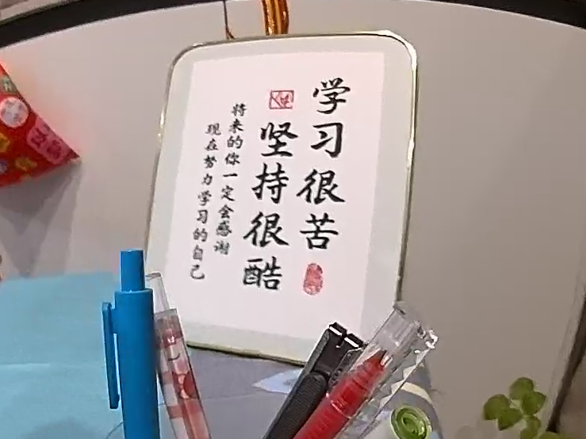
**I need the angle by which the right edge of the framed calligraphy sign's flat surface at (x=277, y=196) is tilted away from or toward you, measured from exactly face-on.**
Toward by 20°

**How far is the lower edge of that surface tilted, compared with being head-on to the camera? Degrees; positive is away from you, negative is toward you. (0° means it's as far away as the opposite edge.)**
-13

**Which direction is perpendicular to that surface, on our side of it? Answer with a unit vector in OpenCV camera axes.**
(-0.30, -0.18, -0.94)

